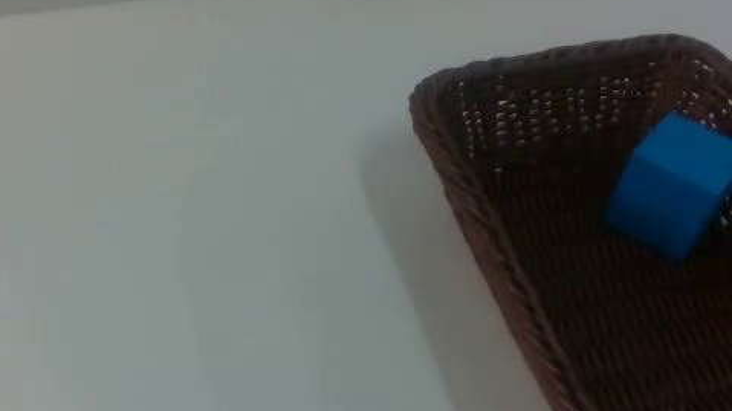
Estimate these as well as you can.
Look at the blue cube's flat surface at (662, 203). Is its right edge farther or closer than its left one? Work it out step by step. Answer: Normal (right, down, forward): [-0.62, 0.50, -0.60]
Result: closer
